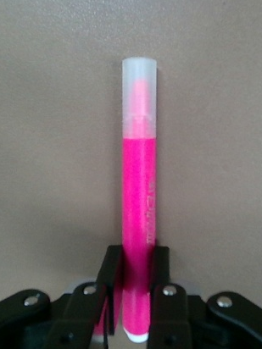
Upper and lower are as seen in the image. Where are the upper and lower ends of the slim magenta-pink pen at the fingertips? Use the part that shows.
140,57 and 136,341
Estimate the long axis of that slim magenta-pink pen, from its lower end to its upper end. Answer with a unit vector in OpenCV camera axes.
[0.01, -0.99, -0.13]
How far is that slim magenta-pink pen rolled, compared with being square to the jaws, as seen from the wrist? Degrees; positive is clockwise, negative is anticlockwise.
2
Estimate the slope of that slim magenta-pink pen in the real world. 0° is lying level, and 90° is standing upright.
1 degree
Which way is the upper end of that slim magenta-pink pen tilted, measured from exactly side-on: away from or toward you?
toward
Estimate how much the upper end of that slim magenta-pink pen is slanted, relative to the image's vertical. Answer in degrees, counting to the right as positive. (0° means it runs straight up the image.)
1
